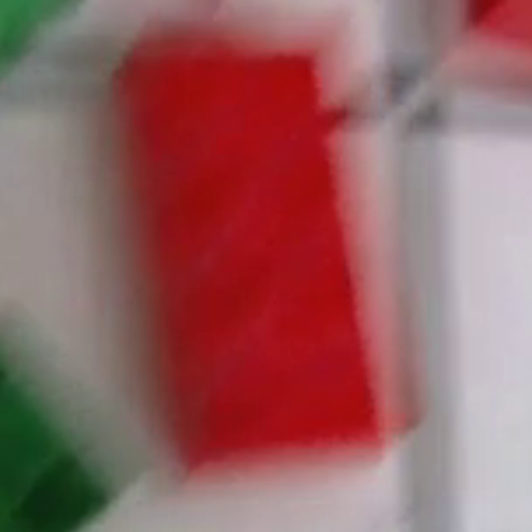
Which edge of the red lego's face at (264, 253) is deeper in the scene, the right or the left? The right edge.
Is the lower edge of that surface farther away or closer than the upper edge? Closer.
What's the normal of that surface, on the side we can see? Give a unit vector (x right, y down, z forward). (0.15, -0.29, -0.94)
